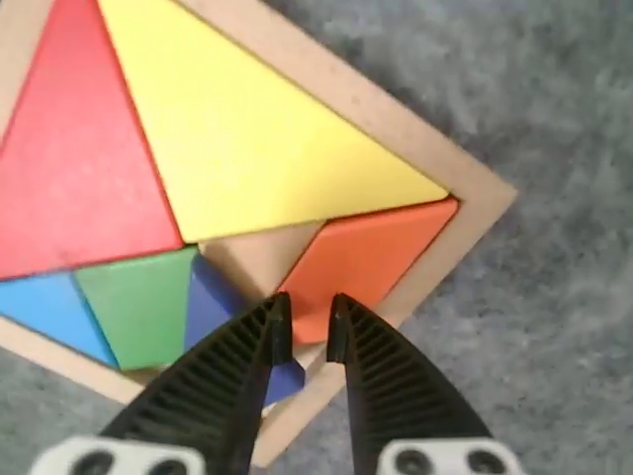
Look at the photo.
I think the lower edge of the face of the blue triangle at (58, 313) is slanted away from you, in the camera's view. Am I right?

Yes

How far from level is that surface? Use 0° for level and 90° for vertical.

2 degrees

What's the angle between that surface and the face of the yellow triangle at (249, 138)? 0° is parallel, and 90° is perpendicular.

2 degrees

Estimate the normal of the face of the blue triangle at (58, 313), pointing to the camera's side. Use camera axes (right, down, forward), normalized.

[0.00, 0.42, -0.91]

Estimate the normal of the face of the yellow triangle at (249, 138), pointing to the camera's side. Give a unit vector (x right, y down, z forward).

[-0.03, 0.41, -0.91]

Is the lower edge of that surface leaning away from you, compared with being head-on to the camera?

Yes

